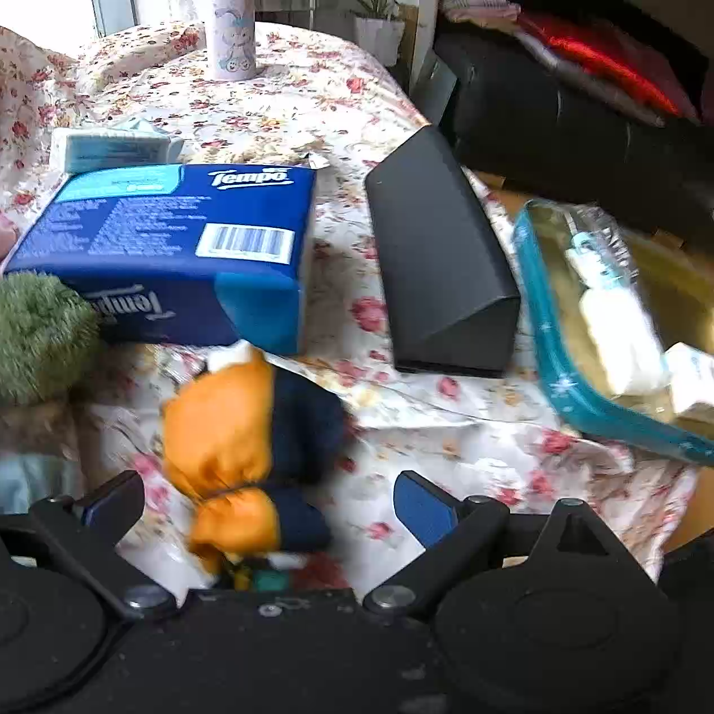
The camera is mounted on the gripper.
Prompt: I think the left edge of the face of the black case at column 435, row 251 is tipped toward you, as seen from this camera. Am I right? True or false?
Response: false

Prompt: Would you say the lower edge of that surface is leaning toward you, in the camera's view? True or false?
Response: true

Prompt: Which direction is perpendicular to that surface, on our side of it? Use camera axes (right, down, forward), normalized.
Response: x=-0.68, y=-0.37, z=-0.63

